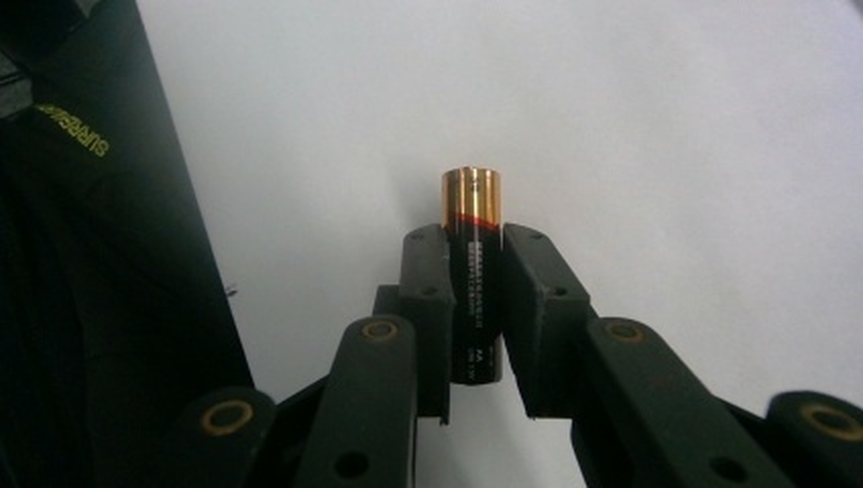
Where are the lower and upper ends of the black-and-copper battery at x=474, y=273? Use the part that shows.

x=477, y=383 and x=470, y=167

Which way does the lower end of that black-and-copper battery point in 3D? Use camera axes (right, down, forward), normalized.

x=0.02, y=1.00, z=-0.08

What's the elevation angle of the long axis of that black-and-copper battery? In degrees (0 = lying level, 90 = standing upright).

6 degrees

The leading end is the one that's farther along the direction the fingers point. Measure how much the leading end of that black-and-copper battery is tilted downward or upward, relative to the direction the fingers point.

67 degrees up

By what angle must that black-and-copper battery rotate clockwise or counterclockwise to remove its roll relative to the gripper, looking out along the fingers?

Turn it 2 degrees CW

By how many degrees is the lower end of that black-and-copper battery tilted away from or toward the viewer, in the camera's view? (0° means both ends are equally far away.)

1 degree toward

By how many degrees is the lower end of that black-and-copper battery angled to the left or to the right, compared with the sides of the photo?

2 degrees right

